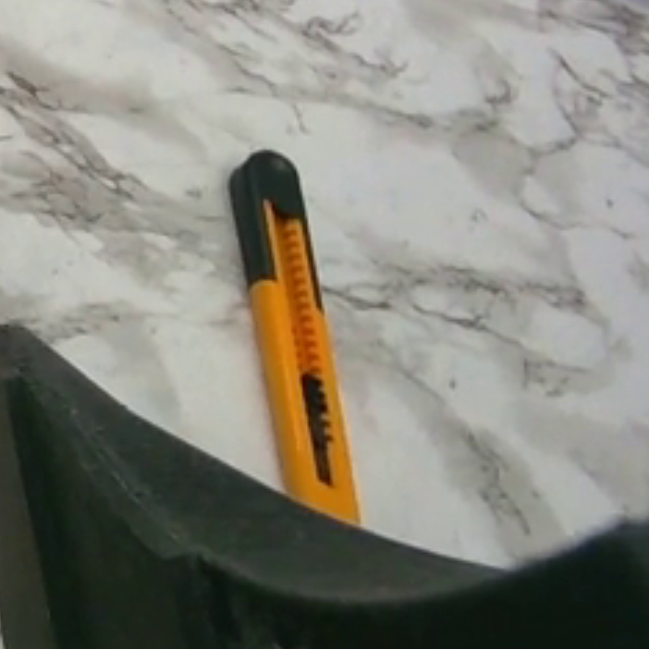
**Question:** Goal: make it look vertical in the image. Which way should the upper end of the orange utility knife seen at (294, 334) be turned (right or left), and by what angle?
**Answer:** Turn it 10 deg right.

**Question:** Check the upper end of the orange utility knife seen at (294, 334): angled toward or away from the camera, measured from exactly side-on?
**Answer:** Away.

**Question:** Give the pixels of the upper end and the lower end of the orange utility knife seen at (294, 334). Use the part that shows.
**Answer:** (262, 152) and (326, 524)

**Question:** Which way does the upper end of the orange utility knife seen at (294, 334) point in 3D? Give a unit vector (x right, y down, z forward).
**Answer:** (-0.15, -0.94, 0.30)

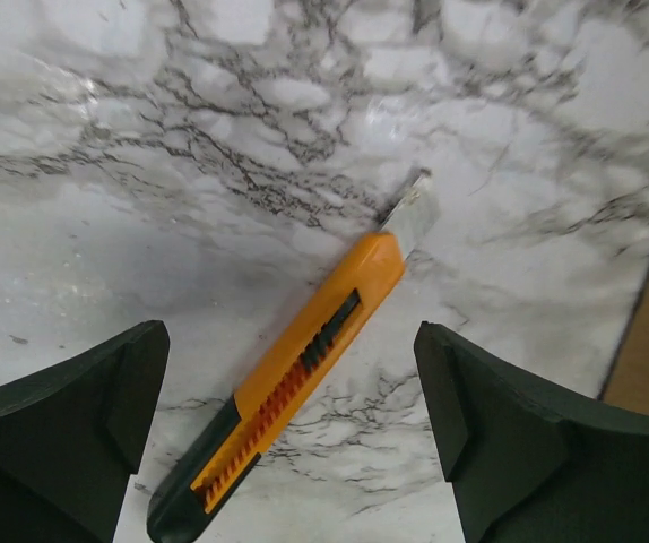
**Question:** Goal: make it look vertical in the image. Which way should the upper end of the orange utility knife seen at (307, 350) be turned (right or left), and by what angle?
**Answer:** Turn it 38 deg left.

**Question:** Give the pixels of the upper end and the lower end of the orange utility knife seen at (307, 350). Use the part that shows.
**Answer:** (440, 181) and (154, 541)

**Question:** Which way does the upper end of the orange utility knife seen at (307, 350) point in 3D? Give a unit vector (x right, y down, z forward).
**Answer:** (0.62, -0.79, 0.00)

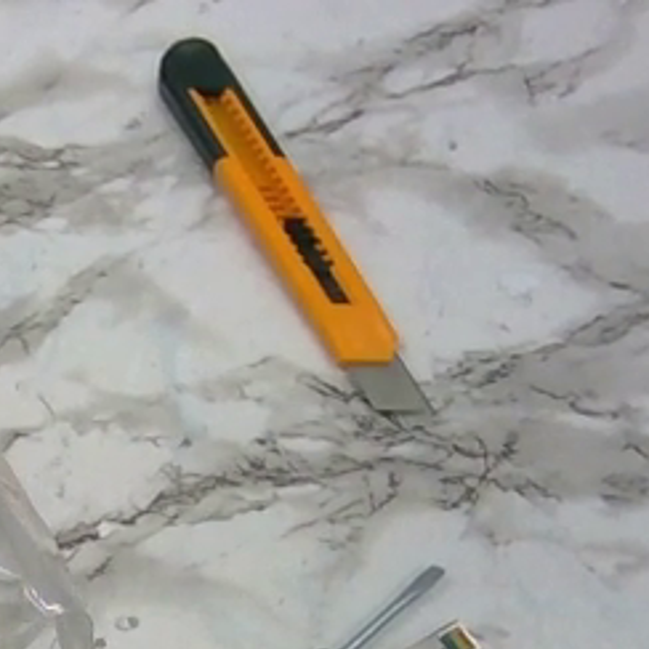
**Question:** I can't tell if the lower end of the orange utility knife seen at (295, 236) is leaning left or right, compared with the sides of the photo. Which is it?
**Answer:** Right.

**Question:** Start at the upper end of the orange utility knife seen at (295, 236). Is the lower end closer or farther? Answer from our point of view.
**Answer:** Closer.

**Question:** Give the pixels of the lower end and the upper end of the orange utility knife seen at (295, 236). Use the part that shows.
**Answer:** (414, 420) and (170, 47)

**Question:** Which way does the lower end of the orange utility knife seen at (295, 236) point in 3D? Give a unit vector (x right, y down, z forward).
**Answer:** (0.52, 0.80, -0.31)

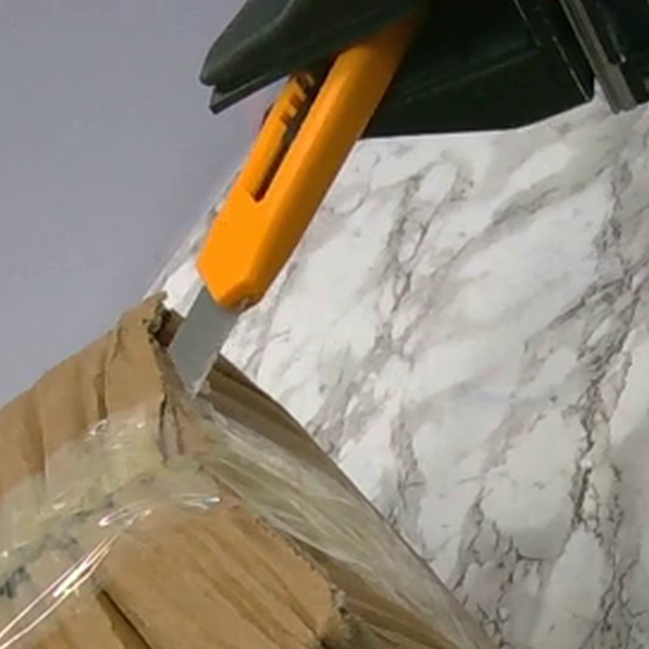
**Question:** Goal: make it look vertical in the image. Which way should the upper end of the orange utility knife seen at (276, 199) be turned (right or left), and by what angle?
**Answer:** Turn it 30 deg left.

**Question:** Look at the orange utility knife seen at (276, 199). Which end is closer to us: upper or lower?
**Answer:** Lower.

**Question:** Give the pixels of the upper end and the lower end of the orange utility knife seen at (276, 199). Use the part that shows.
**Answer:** (393, 1) and (171, 378)

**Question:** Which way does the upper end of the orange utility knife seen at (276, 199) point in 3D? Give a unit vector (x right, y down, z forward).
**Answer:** (0.51, -0.84, 0.17)

